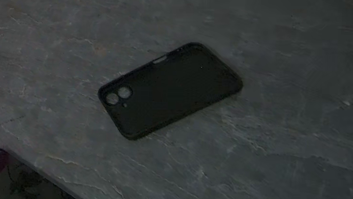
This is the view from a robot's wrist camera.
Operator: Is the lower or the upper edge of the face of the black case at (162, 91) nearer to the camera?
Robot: lower
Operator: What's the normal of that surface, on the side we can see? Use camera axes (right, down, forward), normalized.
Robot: [-0.24, -0.53, -0.81]
